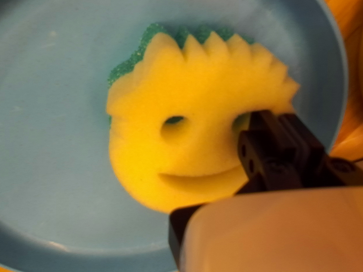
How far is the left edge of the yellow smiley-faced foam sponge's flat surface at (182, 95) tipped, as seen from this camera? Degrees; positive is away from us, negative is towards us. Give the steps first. Normal (right, down, forward): x=0.24, y=0.52, z=-0.82
Result: -16
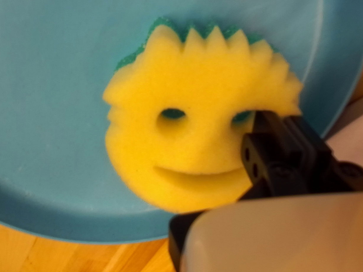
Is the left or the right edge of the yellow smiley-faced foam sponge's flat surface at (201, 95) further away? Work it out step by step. Normal (right, down, forward): x=0.12, y=0.48, z=-0.87
Result: the right edge
